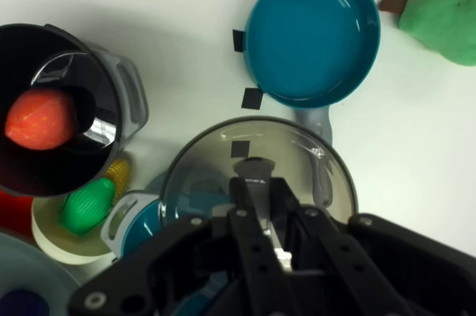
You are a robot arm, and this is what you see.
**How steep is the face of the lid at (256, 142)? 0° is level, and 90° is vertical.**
12 degrees

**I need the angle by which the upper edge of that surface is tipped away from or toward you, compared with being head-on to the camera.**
Toward me by 3 degrees

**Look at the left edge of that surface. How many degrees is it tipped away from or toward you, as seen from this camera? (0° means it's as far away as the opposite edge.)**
Toward me by 7 degrees

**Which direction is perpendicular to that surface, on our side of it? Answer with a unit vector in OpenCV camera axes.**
[0.07, 0.10, -0.99]

